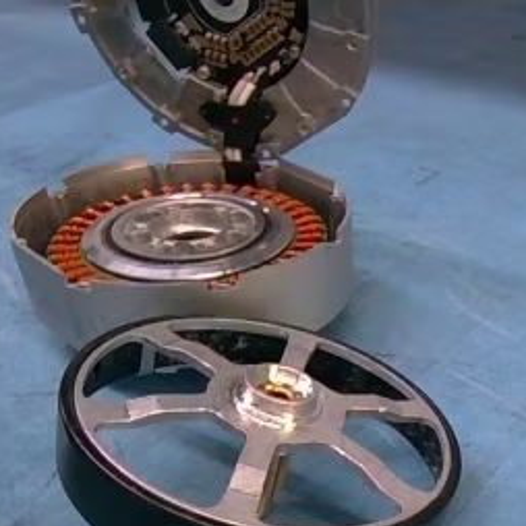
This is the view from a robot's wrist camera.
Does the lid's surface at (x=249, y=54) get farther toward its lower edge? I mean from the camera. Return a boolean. true
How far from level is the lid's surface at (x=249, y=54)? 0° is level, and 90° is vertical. 84 deg
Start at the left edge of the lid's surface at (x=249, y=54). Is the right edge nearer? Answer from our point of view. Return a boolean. true
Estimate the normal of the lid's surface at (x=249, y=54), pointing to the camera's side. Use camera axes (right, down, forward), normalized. x=-0.34, y=0.35, z=-0.87
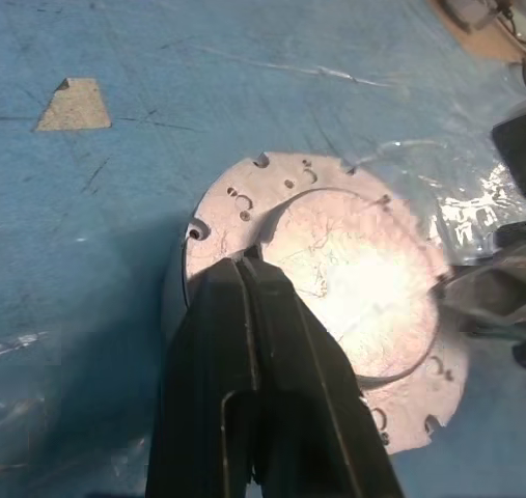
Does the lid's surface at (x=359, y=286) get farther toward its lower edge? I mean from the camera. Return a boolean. false
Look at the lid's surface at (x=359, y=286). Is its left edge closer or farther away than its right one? closer
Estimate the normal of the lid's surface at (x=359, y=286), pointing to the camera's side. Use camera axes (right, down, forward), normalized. x=0.46, y=-0.35, z=-0.81
